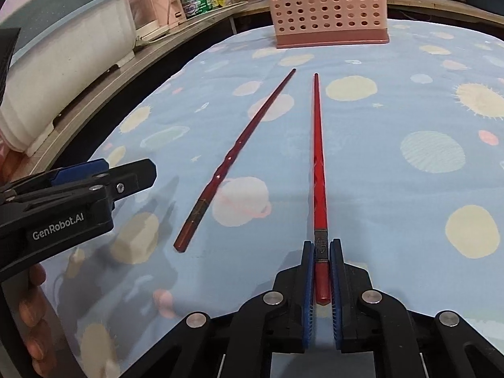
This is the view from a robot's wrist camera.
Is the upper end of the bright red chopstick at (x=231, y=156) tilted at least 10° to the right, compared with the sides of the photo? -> yes
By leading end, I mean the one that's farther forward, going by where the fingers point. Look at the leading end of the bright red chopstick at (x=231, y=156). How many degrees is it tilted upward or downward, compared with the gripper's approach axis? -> up by 37°
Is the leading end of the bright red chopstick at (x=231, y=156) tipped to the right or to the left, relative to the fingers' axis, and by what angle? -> right by 17°
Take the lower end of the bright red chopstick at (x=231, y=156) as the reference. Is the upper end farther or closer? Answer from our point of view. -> farther
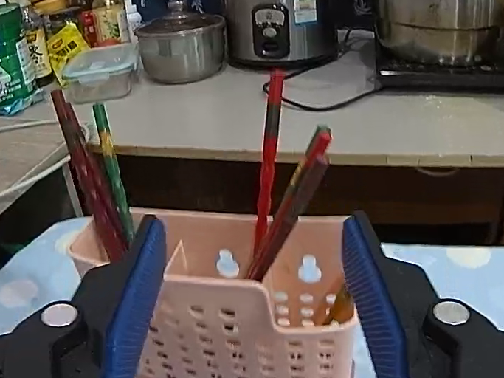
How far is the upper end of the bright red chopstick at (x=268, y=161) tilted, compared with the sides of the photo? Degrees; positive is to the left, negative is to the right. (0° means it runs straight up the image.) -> -6
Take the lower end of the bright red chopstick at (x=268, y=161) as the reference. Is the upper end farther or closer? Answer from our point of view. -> closer
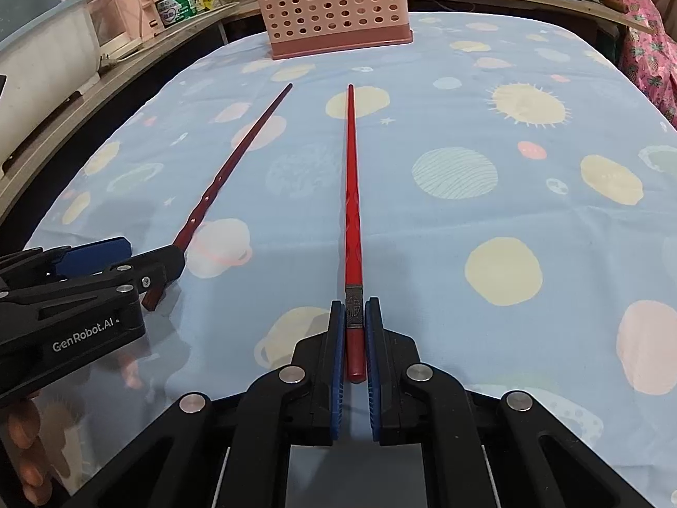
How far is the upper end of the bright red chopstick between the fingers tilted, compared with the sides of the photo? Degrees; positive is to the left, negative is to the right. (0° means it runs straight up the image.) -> 1
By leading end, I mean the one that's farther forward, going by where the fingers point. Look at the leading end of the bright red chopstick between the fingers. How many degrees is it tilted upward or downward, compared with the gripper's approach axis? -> up by 32°
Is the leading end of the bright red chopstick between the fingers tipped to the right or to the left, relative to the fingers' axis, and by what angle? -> left by 1°
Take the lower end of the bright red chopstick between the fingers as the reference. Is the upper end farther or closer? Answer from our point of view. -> farther
